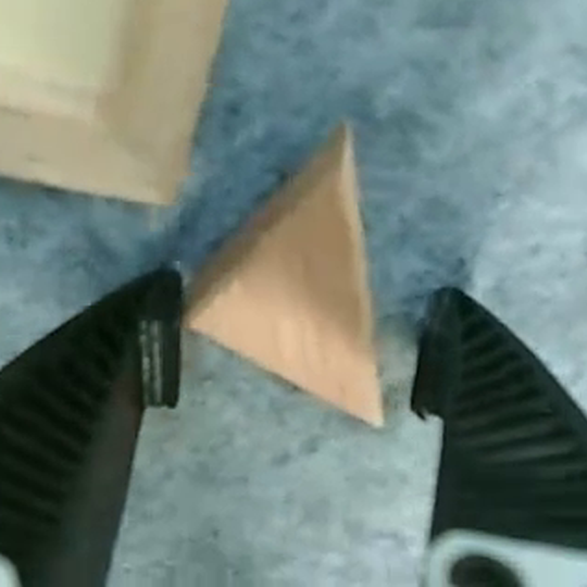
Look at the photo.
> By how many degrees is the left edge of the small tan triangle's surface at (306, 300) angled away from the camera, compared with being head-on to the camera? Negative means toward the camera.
-7
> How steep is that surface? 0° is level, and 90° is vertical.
6°
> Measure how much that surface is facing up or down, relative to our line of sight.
down by 37°
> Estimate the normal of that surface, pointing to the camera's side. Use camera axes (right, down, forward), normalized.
[0.08, 0.59, -0.80]
